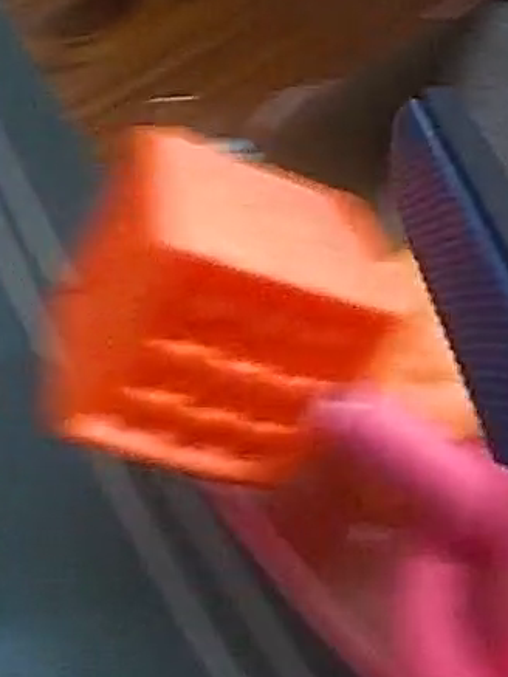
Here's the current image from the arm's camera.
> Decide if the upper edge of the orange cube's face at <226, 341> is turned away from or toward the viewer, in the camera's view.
toward
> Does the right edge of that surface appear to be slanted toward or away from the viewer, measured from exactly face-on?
away
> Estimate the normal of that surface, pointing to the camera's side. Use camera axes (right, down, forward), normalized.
(0.14, 0.61, -0.78)
